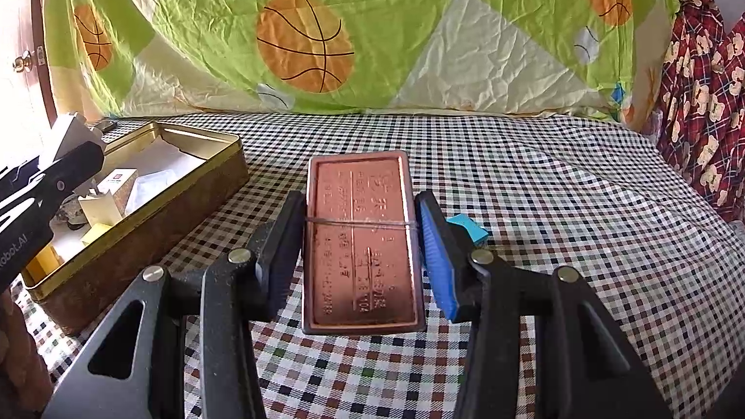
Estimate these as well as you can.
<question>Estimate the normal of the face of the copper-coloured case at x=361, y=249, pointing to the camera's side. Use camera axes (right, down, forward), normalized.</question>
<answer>x=-0.03, y=-0.38, z=-0.92</answer>
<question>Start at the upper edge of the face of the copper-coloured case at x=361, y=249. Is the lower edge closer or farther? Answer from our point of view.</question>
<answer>Closer.</answer>
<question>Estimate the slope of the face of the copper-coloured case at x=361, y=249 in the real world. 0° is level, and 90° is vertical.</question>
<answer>29°.</answer>
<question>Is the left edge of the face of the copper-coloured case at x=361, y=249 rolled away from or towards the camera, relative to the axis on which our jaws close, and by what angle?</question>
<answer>4° away.</answer>
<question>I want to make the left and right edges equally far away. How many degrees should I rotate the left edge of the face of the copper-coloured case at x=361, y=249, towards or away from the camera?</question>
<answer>Turn it 4° towards the camera.</answer>
